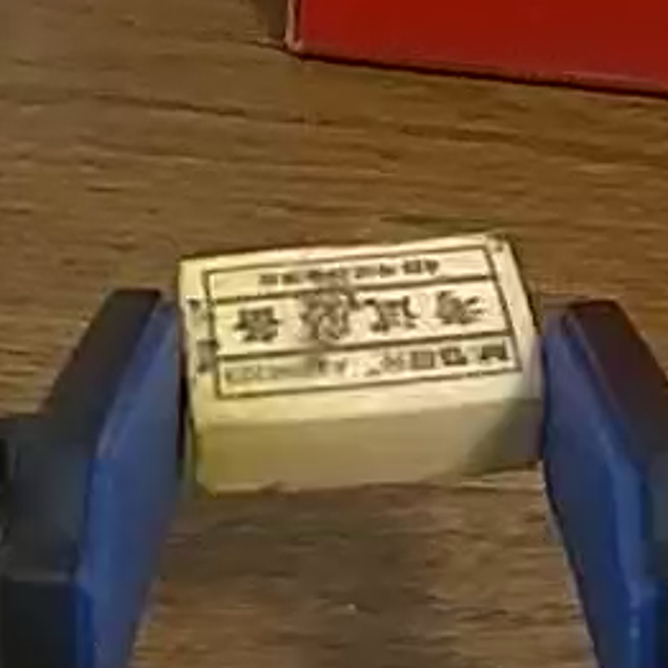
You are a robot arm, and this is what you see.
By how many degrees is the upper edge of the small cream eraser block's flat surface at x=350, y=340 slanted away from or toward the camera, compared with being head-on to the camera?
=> Away by 43°.
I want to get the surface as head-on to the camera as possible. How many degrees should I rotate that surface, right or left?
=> Turn it right by 5°.
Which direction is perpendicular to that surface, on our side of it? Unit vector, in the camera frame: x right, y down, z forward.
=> x=-0.06, y=-0.68, z=-0.73
